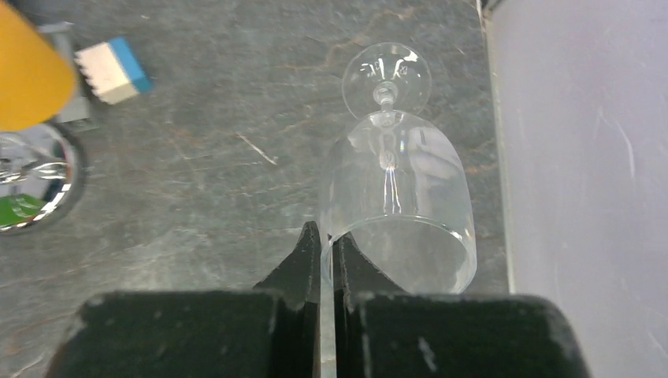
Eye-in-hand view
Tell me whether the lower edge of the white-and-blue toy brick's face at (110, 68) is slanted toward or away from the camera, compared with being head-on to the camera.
Toward.
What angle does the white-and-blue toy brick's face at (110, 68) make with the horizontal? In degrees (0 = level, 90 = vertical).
2 degrees.
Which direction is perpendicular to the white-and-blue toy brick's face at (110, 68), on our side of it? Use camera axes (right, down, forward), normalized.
(0.18, -0.18, -0.97)
